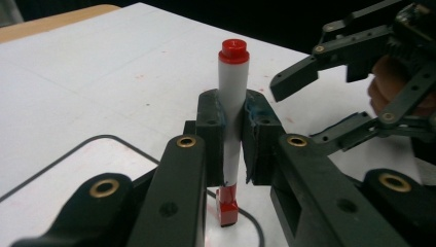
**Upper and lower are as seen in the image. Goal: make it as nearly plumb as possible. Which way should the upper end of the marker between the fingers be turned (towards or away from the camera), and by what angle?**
Turn it towards the camera by 11°.

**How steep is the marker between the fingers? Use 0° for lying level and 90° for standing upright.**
76°.

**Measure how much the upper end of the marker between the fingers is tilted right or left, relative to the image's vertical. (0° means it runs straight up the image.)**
Right by 3°.

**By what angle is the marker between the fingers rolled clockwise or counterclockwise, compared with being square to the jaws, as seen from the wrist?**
0°.

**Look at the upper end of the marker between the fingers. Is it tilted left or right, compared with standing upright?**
Left.

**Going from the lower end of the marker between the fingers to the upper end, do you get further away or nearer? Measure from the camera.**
Nearer.

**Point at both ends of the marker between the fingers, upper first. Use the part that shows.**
(235,39) and (227,226)

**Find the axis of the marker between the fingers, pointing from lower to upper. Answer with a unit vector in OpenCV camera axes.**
[0.01, -0.86, -0.51]

